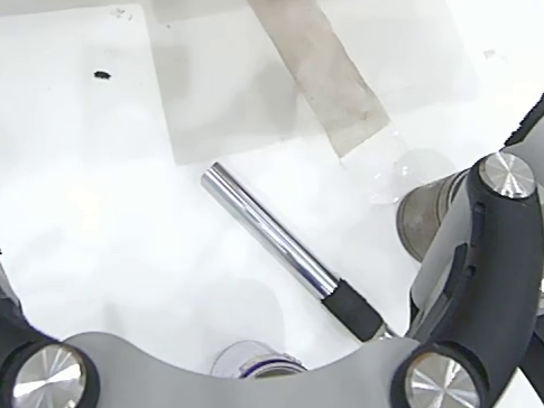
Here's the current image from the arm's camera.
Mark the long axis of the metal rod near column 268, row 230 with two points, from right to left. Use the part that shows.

column 334, row 292 and column 205, row 170

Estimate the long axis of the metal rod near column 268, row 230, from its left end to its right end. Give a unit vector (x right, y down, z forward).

(0.74, 0.67, 0.04)

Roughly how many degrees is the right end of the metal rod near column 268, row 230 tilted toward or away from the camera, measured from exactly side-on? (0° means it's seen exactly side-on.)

away by 4°

